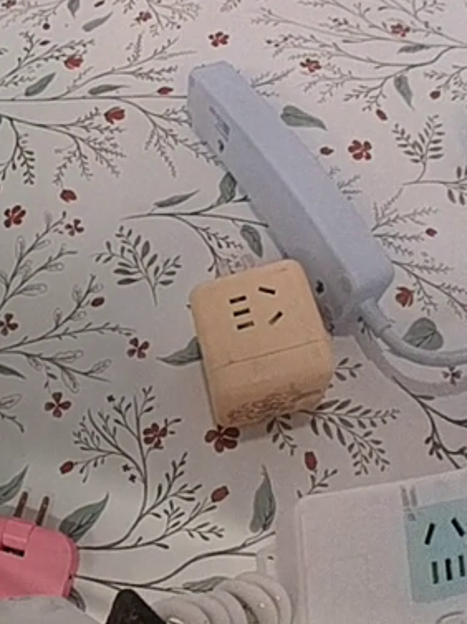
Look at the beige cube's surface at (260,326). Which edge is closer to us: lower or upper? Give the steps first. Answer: Normal (right, down, forward): x=0.00, y=-0.40, z=-0.92
Result: lower
